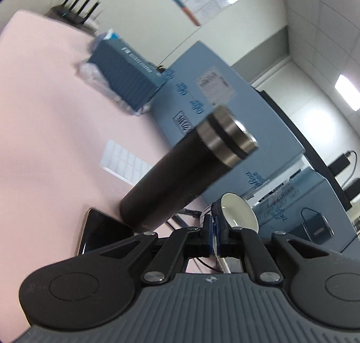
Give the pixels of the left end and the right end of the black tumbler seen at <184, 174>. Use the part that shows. <126, 224> and <243, 124>
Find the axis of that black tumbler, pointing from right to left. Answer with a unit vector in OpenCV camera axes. x=-0.70, y=0.60, z=0.39
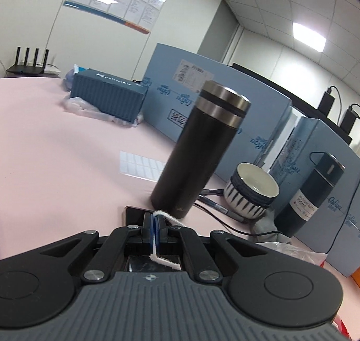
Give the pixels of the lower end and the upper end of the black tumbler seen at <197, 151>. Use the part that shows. <164, 214> and <228, 87>
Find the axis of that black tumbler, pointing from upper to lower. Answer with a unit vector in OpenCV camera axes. x=-0.41, y=0.82, z=0.40
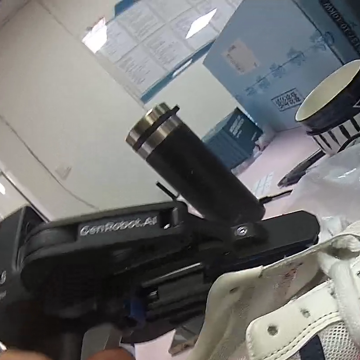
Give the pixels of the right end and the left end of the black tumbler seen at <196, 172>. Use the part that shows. <252, 227> and <141, 117>
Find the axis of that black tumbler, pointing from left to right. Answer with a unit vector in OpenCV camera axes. x=0.72, y=0.69, z=0.03
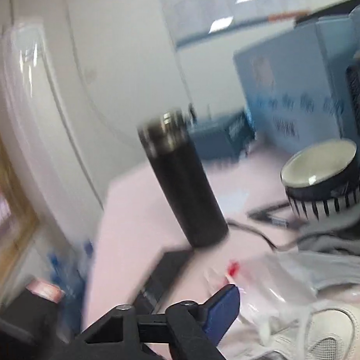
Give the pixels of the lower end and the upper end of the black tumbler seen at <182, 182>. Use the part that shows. <213, 245> and <155, 118>
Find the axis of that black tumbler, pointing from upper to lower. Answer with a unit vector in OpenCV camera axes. x=0.42, y=0.87, z=0.25
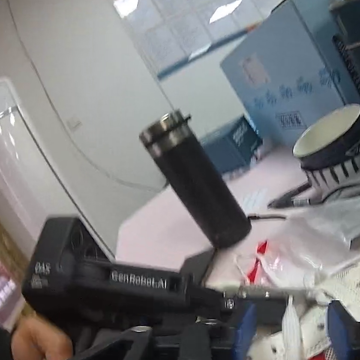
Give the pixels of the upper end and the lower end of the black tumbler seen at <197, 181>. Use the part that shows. <158, 119> and <237, 242>
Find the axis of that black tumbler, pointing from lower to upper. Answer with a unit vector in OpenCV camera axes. x=-0.55, y=-0.83, z=-0.12
